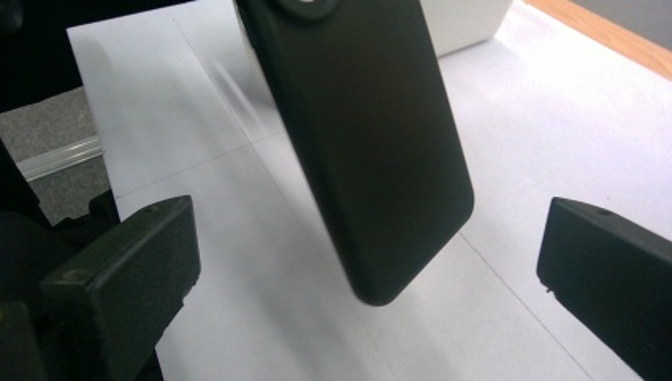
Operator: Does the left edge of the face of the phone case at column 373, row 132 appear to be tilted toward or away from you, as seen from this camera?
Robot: toward me
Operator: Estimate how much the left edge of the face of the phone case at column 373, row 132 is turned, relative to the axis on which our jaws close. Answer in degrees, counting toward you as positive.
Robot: 36
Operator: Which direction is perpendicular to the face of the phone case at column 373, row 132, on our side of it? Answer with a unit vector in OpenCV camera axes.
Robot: [0.59, 0.04, -0.81]
